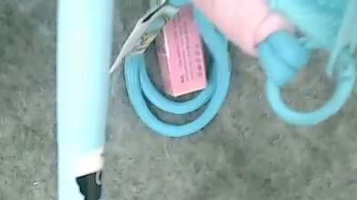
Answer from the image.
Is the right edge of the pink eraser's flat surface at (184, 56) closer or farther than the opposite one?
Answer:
Farther.
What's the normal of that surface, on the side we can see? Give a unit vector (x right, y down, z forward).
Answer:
x=0.23, y=0.17, z=-0.96
